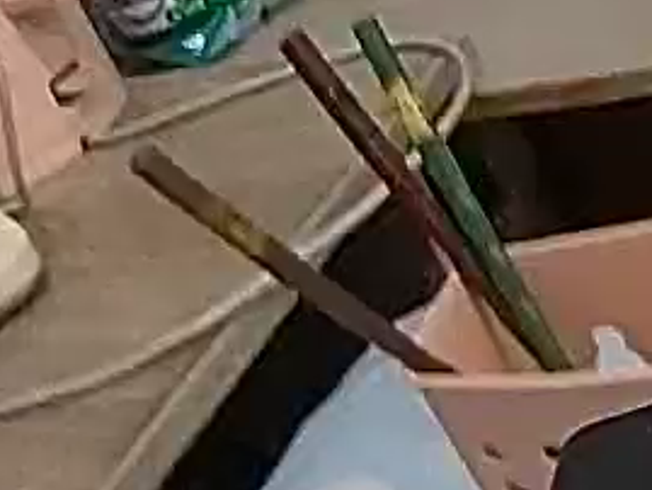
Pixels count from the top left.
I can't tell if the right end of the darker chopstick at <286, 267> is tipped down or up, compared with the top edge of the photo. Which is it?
down

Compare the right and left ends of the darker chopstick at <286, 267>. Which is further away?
right

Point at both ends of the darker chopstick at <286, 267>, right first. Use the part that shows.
<445, 377> and <132, 151>

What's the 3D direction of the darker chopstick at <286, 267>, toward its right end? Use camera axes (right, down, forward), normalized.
x=0.76, y=0.55, z=0.35

